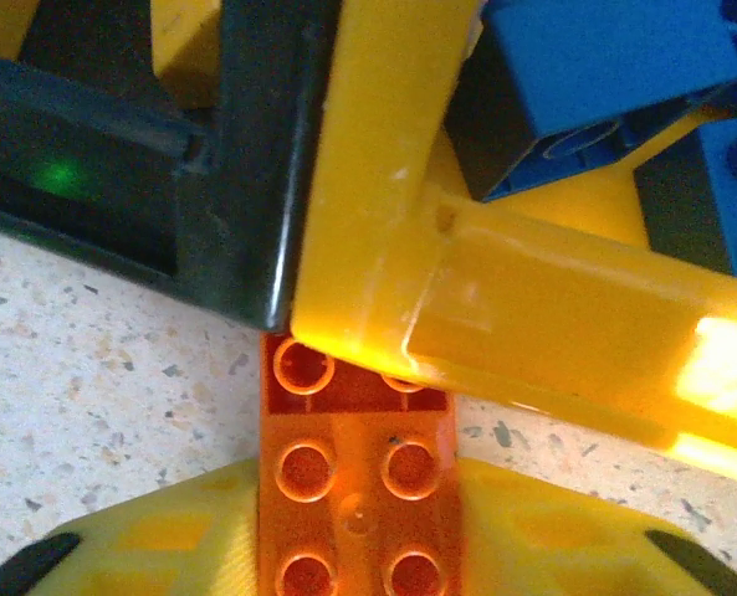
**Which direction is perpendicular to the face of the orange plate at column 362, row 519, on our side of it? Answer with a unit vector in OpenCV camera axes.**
x=0.05, y=-0.15, z=-0.99

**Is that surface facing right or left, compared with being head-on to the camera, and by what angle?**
2 degrees right

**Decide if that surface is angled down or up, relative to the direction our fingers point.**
Up

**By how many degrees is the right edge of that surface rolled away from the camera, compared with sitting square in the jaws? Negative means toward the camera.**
2

